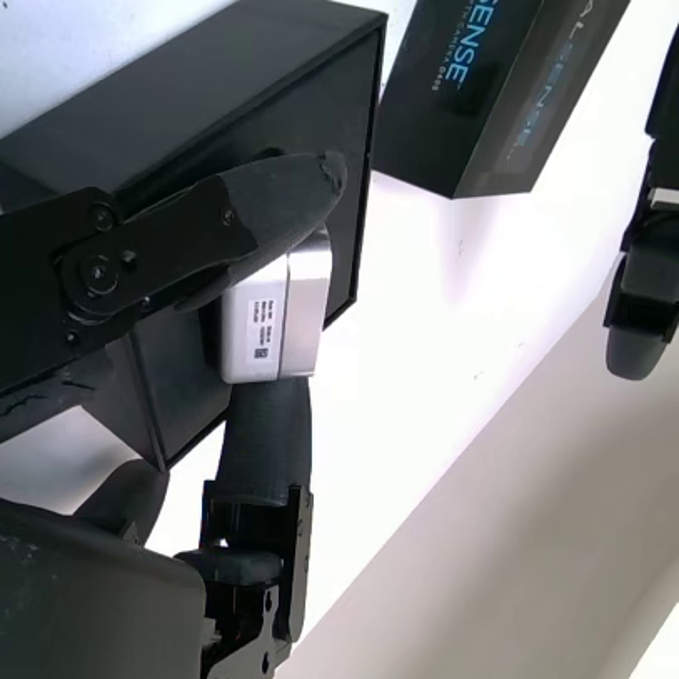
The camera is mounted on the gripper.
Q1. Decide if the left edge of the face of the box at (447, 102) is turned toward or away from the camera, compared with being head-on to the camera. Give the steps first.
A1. Normal (right, down, forward): (-0.44, 0.22, -0.87)
Result: away

